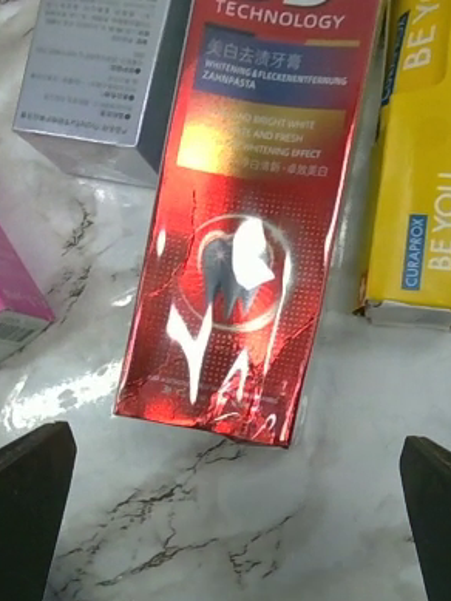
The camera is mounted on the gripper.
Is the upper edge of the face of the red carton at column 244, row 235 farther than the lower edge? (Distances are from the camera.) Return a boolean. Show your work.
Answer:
Normal (right, down, forward): (-0.15, -0.17, -0.97)
Result: true
